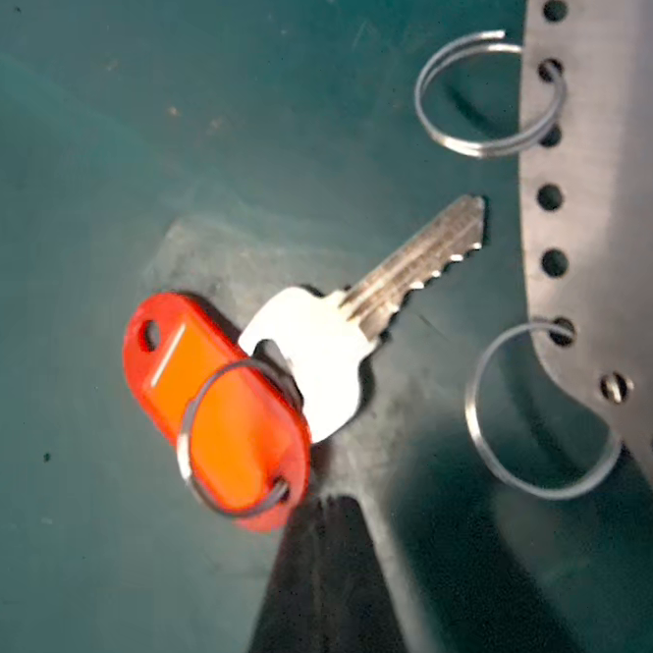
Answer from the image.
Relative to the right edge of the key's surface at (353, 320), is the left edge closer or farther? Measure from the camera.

Farther.

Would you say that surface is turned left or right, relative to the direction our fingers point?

Left.

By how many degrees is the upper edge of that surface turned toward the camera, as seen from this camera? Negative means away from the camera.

2

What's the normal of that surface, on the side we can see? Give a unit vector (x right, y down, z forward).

[-0.39, 0.03, -0.92]

